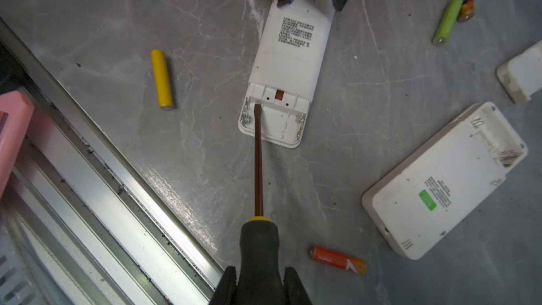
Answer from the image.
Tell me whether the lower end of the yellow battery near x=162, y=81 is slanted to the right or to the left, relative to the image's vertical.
right
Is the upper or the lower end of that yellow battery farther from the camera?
upper
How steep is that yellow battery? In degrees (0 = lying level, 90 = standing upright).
2 degrees
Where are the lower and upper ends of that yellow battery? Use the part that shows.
x=167, y=110 and x=157, y=49
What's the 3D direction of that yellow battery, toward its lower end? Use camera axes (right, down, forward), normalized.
[0.20, 0.97, -0.12]
